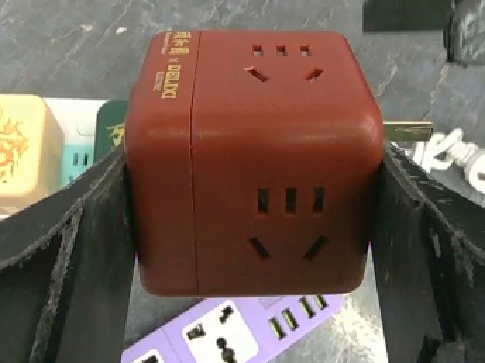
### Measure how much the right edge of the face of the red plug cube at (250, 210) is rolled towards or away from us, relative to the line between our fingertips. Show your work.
Normal (right, down, forward): [0.03, 0.58, -0.81]
Line between the fingertips: [1.00, 0.00, -0.04]
Result: 4° away from us

